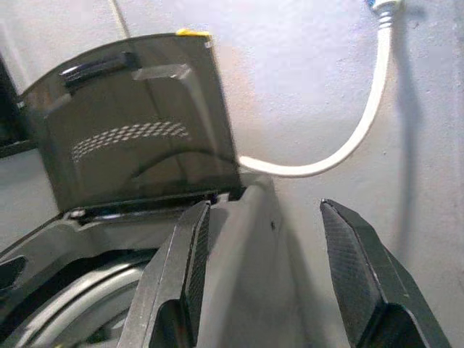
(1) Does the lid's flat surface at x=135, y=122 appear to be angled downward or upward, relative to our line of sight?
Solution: Downward.
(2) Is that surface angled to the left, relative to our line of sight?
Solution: Yes.
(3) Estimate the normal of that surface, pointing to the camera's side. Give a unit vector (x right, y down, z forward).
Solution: (-0.27, 0.37, -0.89)
